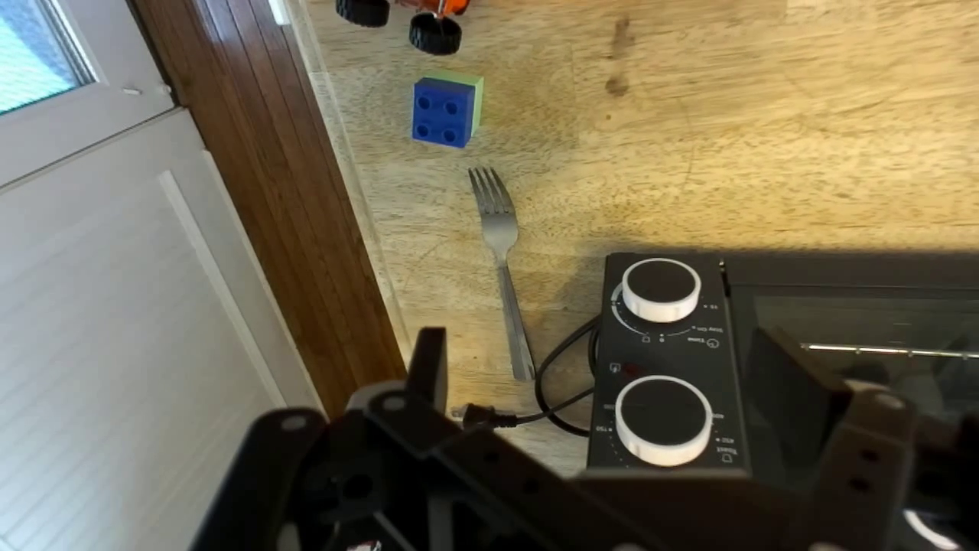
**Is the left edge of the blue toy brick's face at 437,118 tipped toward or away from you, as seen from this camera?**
Away

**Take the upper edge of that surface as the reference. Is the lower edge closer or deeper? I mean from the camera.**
Deeper

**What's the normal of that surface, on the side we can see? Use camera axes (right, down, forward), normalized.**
(-0.25, 0.57, -0.79)

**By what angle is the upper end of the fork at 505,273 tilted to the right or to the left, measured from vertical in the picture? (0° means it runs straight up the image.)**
Left by 9°

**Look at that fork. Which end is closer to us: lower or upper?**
Upper

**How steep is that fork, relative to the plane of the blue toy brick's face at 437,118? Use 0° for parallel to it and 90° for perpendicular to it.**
1°

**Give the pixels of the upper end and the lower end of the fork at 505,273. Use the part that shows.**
488,165 and 523,381

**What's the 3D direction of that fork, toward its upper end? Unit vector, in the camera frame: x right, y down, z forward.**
(-0.15, -0.84, -0.53)

